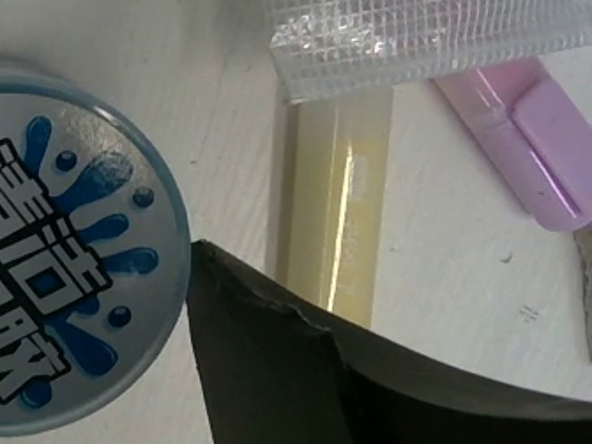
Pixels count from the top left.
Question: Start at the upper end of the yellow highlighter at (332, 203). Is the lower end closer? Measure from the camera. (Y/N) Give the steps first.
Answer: Ends: lower (321, 319); upper (342, 87)
Axis, upper to lower (right, down, forward): x=-0.09, y=0.98, z=0.17
Result: N

